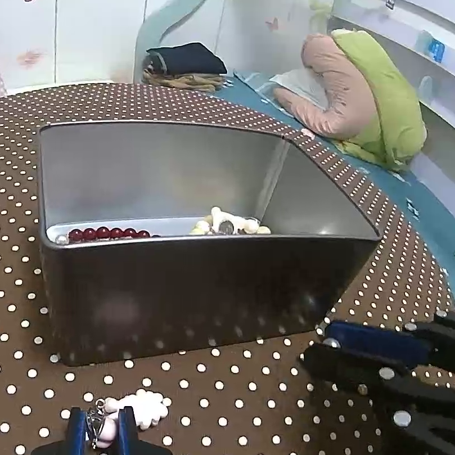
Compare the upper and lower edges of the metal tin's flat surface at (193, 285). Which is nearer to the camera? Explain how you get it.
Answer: Normal (right, down, forward): x=0.39, y=0.63, z=-0.67
Result: the upper edge
